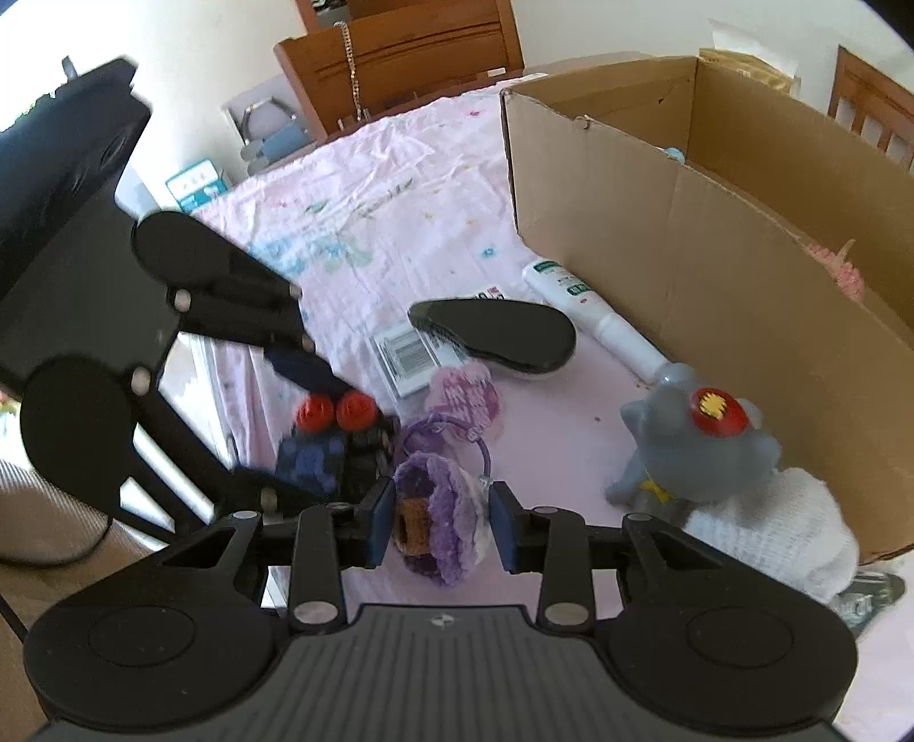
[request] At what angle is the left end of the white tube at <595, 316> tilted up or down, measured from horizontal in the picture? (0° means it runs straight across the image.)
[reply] up by 40°
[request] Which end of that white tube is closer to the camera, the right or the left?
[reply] right
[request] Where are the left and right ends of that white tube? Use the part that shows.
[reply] <528, 262> and <660, 373>
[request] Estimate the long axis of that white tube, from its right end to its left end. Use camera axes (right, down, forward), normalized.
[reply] (-0.63, -0.65, 0.42)
